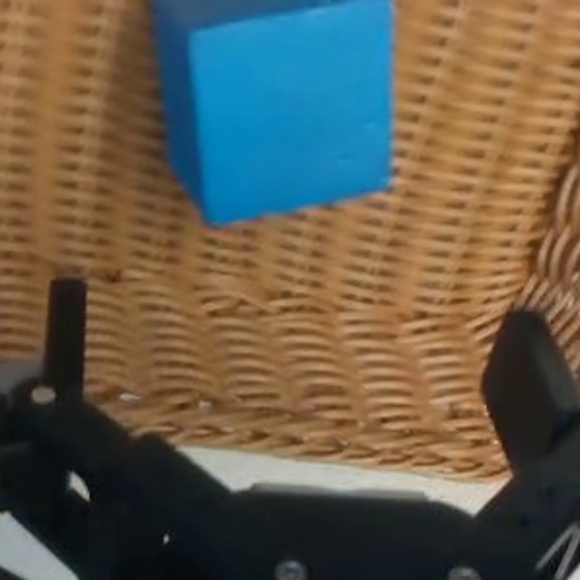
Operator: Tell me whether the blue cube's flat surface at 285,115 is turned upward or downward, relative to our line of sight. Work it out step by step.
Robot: Normal (right, down, forward): x=0.26, y=0.45, z=-0.85
Result: Downward.
